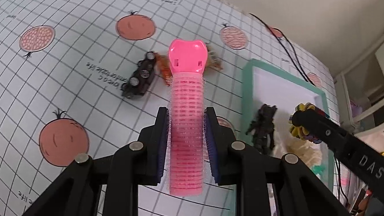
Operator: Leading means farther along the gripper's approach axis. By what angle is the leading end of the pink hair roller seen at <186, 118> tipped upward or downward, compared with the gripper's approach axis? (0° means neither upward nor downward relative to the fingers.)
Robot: up by 56°
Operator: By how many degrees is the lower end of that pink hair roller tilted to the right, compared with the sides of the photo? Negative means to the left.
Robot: -1
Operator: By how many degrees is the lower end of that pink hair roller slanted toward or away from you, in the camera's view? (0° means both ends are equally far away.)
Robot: toward by 2°
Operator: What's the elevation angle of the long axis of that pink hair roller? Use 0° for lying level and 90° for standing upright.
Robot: 15°
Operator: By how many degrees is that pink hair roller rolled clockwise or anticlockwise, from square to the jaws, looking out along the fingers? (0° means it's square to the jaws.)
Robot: clockwise by 1°
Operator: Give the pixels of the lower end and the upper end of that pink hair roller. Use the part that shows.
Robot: <184, 196> and <187, 38>
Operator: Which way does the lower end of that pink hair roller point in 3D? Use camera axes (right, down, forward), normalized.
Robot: (-0.01, 1.00, -0.09)
